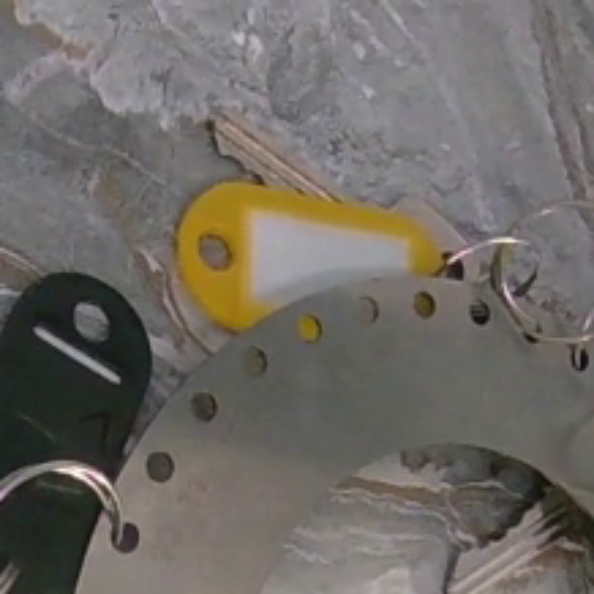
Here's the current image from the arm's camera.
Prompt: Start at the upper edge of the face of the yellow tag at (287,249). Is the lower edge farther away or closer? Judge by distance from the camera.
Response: closer

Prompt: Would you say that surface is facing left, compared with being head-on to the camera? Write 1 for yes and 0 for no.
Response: 0

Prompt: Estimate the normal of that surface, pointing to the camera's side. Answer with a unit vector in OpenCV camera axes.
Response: (0.51, -0.28, -0.82)

